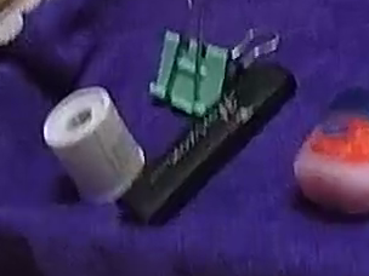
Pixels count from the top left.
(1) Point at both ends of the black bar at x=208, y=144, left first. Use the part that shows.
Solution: x=130, y=222 and x=288, y=68
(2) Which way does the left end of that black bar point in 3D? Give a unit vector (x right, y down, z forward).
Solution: x=-0.69, y=0.66, z=-0.30
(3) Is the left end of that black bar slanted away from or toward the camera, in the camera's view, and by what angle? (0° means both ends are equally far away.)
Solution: 19° toward the camera
